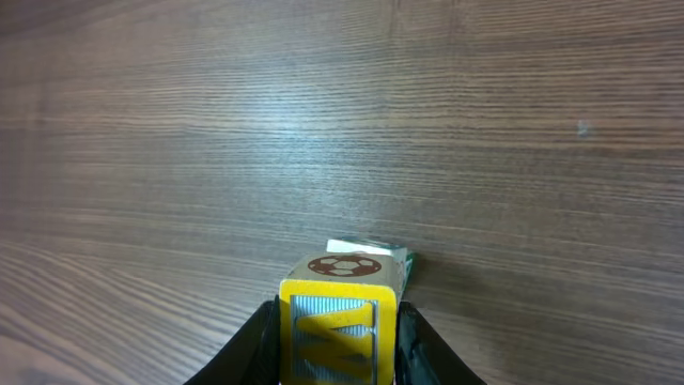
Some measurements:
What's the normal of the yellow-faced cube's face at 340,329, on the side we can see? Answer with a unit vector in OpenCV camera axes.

(-0.10, 0.05, -0.99)

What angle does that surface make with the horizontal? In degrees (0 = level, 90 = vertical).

18°

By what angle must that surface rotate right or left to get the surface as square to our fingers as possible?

turn it 6° right

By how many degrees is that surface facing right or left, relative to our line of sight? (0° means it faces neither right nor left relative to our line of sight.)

7° left

